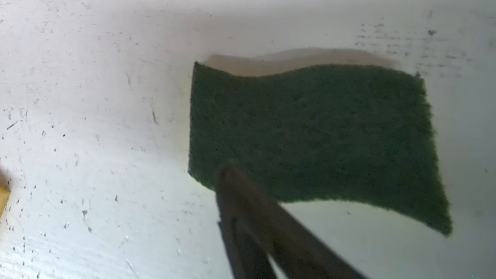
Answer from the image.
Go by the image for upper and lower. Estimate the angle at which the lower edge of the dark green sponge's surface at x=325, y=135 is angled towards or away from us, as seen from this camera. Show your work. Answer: Normal (right, down, forward): [0.09, -0.02, -1.00]
Result: towards us by 3°
